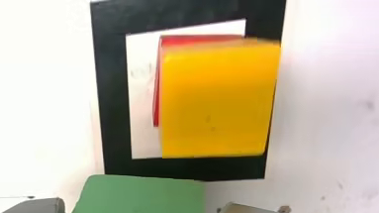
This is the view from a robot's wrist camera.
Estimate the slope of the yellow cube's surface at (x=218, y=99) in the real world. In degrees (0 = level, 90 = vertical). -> 2 degrees
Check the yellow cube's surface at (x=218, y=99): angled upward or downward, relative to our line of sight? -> down
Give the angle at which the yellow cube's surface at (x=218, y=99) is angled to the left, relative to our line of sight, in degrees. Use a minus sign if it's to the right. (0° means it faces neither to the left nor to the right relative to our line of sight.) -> -8
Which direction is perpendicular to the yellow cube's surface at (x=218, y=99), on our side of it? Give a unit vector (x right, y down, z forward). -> [0.07, 0.22, -0.97]
